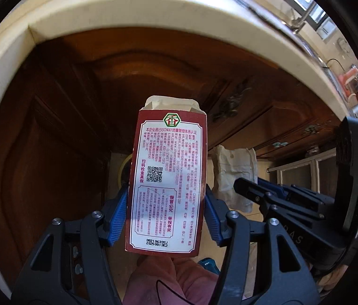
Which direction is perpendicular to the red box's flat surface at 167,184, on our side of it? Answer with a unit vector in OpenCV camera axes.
x=0.04, y=-0.19, z=-0.98
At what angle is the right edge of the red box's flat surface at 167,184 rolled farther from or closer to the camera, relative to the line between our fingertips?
3° closer to the camera
